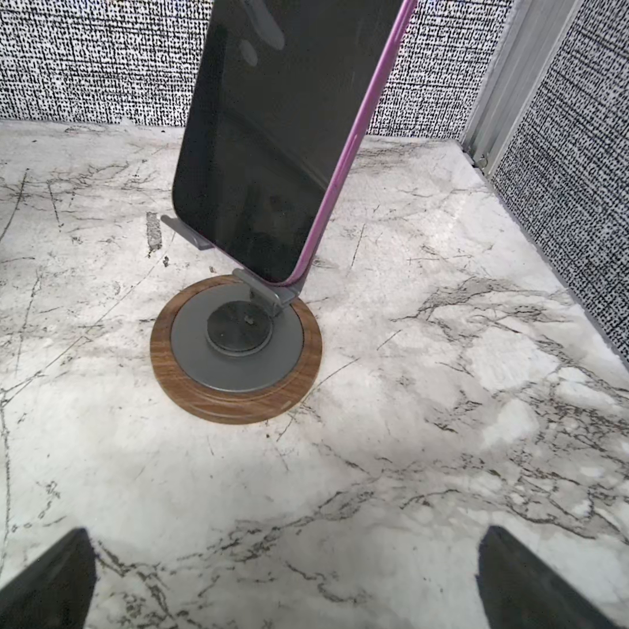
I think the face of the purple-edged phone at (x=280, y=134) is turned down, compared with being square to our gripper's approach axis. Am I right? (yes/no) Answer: no
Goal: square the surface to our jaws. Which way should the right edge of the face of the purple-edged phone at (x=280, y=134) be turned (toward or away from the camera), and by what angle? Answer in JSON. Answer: {"turn": "away", "degrees": 31}
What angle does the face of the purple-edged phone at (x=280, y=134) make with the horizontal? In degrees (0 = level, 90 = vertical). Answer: 65°
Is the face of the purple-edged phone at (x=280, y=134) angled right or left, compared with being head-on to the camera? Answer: left
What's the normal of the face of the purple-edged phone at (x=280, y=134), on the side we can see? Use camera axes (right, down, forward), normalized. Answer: [-0.44, 0.21, -0.87]
